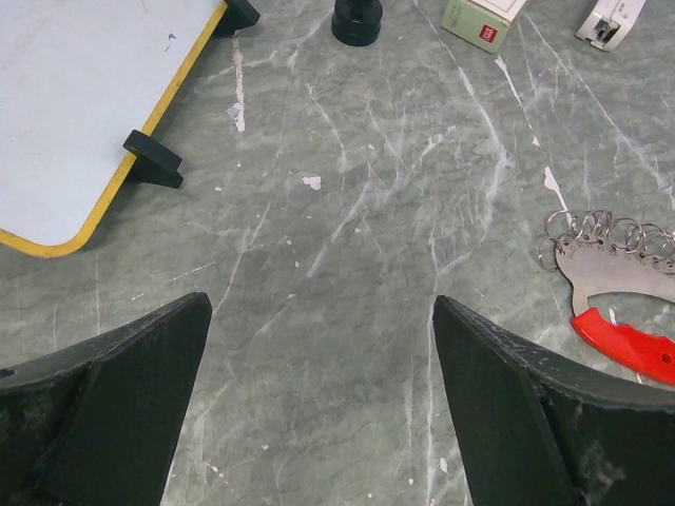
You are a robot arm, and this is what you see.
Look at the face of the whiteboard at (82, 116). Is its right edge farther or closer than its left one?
farther
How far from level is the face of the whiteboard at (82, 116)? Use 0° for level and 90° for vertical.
34°
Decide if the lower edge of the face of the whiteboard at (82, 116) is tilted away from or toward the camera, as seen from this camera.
toward
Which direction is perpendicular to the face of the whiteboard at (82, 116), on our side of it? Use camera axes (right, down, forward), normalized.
(0.63, -0.20, -0.75)
